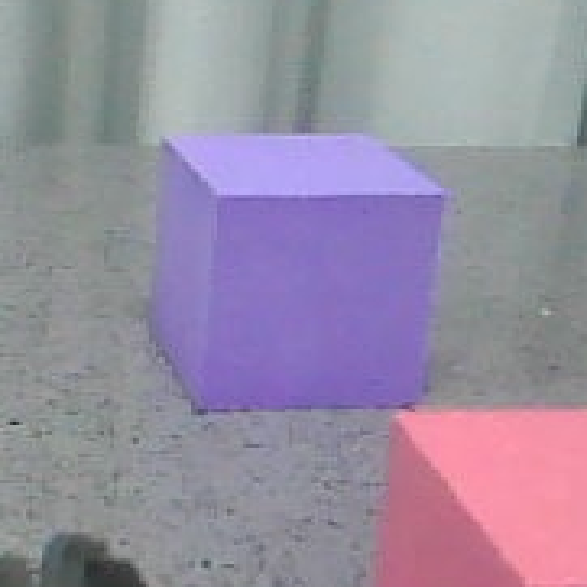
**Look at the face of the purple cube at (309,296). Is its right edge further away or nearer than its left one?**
Further away.

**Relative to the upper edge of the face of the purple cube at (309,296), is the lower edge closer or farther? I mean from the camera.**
Farther.

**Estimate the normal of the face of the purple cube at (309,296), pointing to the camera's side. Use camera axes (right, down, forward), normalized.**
x=0.29, y=0.37, z=-0.88

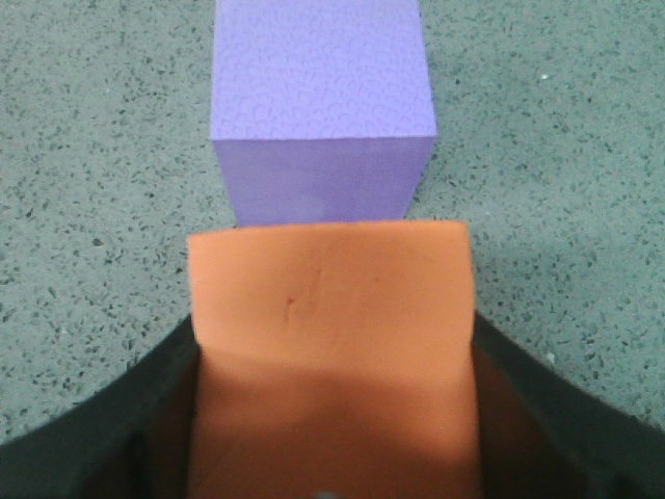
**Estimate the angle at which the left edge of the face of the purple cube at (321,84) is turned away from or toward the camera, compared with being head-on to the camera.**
0 degrees.

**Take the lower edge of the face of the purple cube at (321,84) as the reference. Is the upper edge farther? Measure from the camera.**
Yes.

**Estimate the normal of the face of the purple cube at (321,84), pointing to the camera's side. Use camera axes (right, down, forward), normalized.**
x=0.02, y=-0.37, z=-0.93

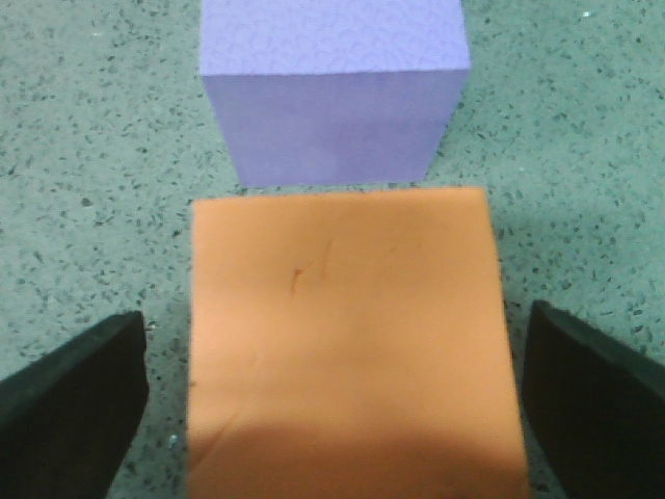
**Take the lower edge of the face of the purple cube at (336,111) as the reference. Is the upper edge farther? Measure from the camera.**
No.

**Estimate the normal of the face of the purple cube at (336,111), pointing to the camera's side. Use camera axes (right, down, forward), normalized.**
x=0.03, y=0.95, z=-0.30

